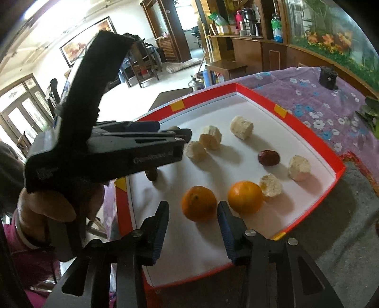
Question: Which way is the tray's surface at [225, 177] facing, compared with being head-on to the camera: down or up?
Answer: up

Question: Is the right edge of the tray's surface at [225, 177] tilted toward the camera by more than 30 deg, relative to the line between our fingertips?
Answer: nope

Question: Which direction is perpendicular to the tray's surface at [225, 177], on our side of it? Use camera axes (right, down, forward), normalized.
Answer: x=-0.24, y=-0.64, z=-0.73

